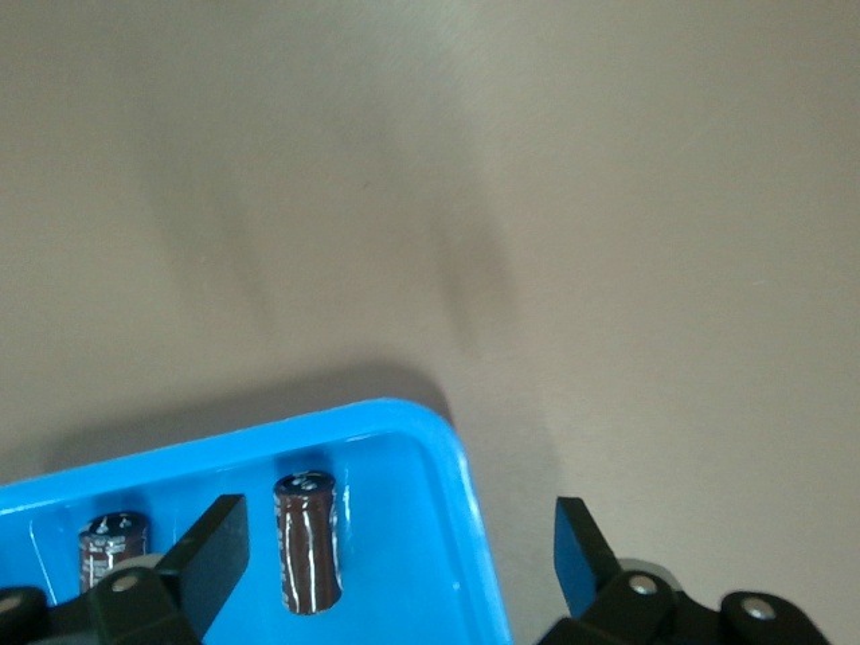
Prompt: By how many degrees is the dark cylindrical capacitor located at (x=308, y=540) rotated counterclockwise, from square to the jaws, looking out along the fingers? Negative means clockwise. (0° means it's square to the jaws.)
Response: 1

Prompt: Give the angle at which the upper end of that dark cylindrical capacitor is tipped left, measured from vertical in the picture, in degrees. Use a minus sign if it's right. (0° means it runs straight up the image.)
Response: 3

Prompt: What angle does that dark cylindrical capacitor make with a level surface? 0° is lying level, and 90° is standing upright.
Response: 2 degrees

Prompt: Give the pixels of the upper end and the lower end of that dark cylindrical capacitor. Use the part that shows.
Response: (x=304, y=472) and (x=312, y=613)

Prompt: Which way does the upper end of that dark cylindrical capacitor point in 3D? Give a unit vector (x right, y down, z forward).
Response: [-0.03, -1.00, -0.06]

